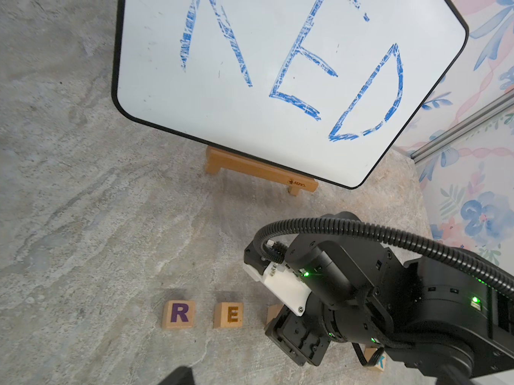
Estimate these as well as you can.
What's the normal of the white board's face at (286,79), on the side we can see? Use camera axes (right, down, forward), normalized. x=0.18, y=0.66, z=-0.72
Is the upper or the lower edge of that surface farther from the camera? lower
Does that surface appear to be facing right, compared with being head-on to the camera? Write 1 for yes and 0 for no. 1
